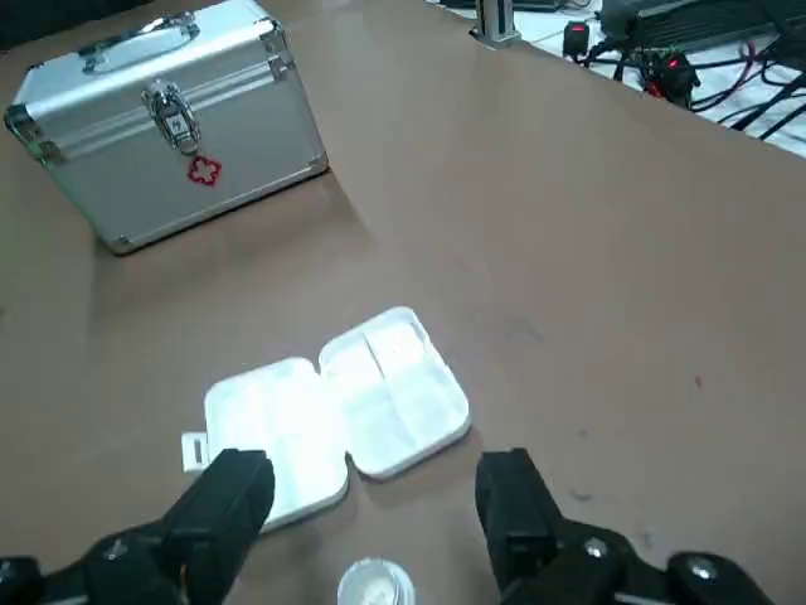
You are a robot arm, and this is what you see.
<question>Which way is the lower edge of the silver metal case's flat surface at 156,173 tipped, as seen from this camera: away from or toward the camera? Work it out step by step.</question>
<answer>Normal (right, down, forward): (0.39, 0.60, -0.70)
Result: Away.</answer>
